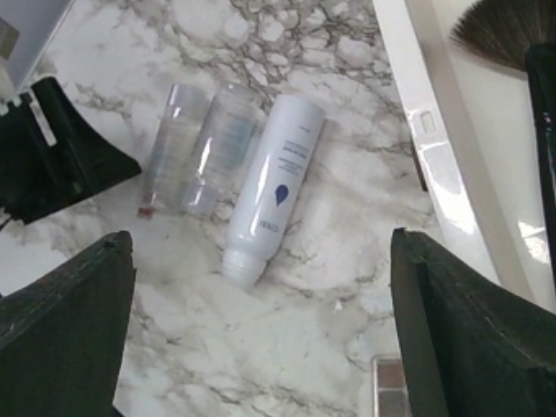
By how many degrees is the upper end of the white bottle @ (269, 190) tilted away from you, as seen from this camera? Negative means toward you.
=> 6
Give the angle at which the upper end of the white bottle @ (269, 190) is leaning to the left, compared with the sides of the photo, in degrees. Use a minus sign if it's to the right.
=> -20
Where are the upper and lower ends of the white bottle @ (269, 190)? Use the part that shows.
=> (303, 99) and (234, 283)
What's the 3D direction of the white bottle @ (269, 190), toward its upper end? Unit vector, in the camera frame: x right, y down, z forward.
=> [0.34, -0.94, 0.08]
